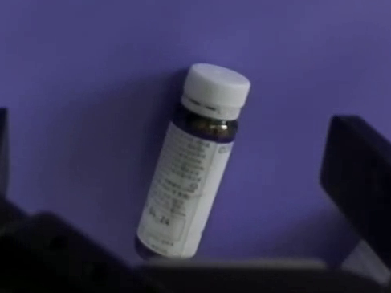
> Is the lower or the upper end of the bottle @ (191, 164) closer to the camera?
upper
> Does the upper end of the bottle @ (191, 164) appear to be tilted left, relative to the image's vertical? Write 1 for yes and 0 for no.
0
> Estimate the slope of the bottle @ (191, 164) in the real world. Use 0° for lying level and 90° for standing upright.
2°
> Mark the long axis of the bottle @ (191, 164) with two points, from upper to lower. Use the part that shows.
(223, 67) and (158, 264)
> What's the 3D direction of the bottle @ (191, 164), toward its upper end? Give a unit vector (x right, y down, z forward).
(0.30, -0.89, -0.34)
